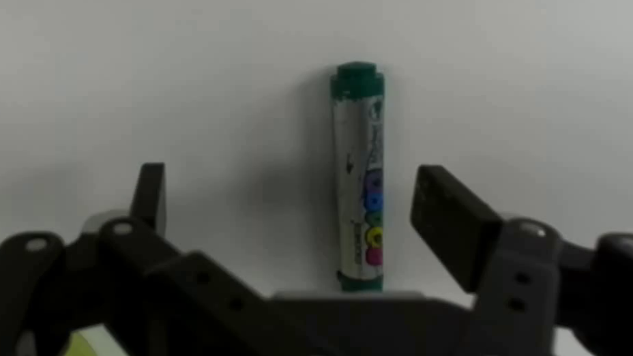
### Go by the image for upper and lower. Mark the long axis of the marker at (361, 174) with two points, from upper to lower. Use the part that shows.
(359, 61) and (363, 292)

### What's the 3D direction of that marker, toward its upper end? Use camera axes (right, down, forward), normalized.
(-0.02, -0.94, -0.33)

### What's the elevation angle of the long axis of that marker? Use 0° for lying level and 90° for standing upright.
1 deg.

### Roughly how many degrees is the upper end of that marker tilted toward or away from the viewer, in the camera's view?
20 deg toward.

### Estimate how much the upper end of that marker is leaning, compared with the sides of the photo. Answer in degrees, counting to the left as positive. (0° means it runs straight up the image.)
1

